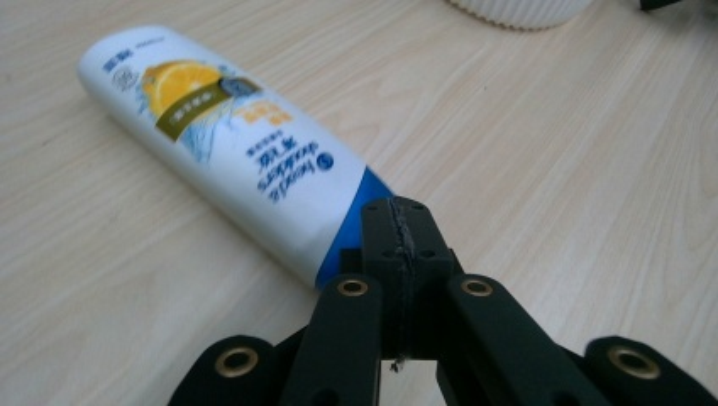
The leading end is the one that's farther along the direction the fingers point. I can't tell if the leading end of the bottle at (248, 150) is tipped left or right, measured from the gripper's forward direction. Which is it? left
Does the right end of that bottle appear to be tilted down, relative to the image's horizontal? yes
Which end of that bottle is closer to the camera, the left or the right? right
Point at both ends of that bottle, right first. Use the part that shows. (361, 241) and (103, 34)
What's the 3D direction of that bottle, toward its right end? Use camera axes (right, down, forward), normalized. [0.77, 0.59, -0.24]
